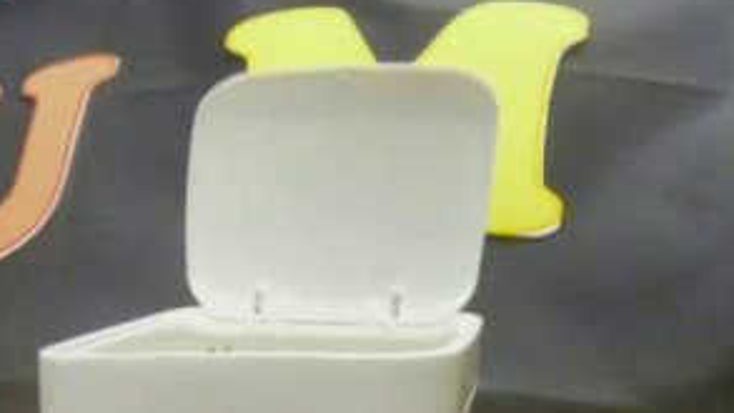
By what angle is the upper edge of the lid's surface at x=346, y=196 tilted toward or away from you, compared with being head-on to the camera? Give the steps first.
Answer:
Normal (right, down, forward): (-0.20, -0.02, -0.98)
Result: Away by 2°
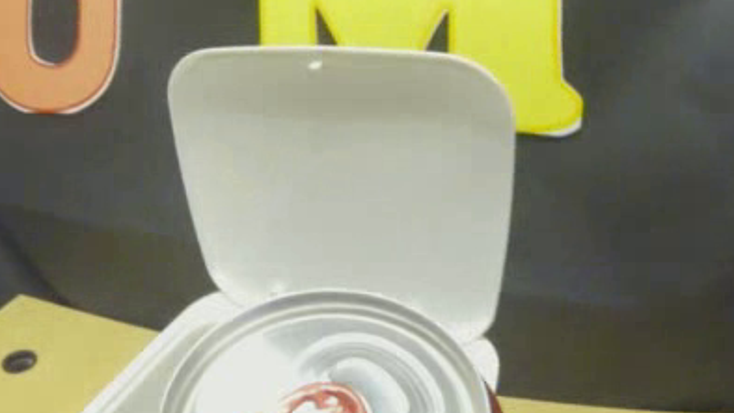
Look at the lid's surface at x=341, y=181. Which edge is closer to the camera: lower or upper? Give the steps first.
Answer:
Normal (right, down, forward): (-0.29, 0.47, -0.84)
Result: Upper
